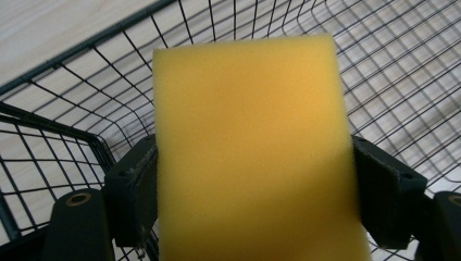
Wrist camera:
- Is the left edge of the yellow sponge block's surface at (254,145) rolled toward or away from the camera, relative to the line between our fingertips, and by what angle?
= 0°.
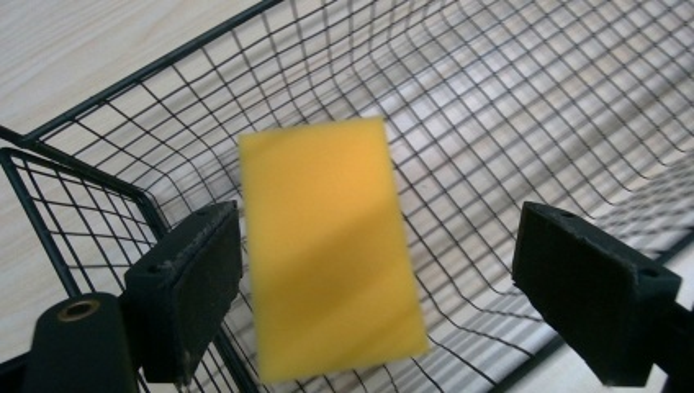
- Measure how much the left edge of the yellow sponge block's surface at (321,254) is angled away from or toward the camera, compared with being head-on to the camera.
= Away from the camera by 5°.
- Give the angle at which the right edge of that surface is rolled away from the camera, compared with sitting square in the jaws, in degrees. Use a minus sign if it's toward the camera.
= -1
